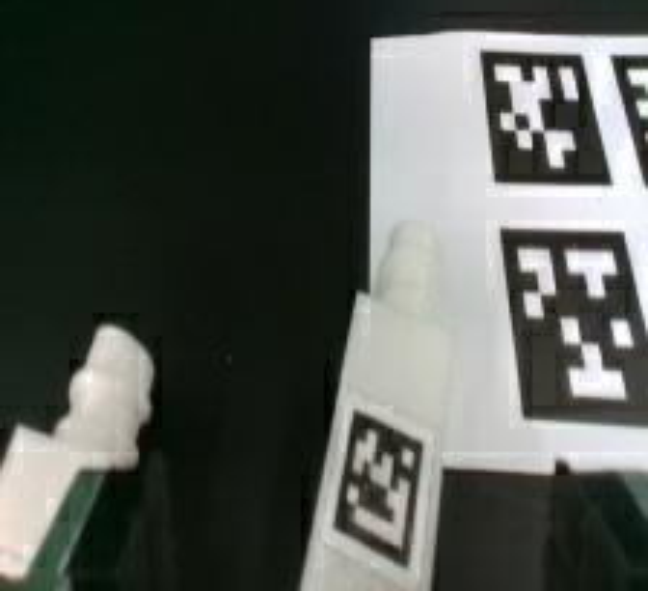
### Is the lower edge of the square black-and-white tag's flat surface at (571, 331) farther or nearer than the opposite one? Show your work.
Normal (right, down, forward): x=-0.06, y=-0.58, z=-0.81
Result: Nearer

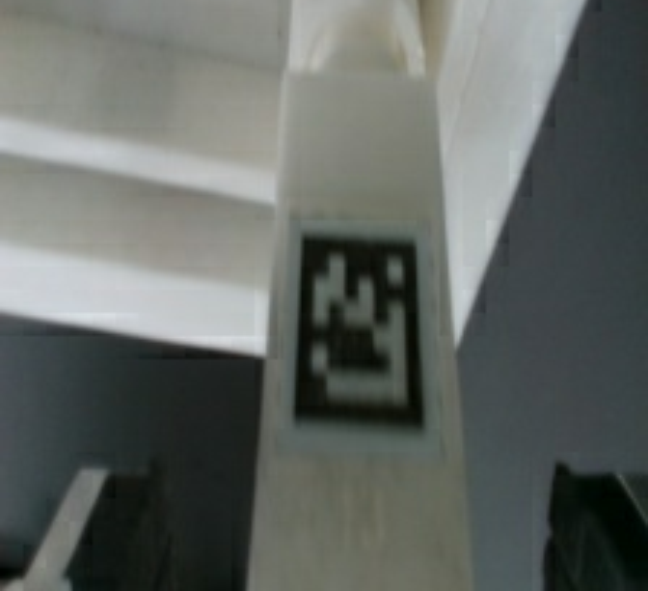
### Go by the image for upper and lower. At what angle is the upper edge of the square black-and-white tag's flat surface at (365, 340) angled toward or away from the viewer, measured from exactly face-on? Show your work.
Normal (right, down, forward): x=0.00, y=-0.48, z=-0.88
Result: 26 deg away from the viewer

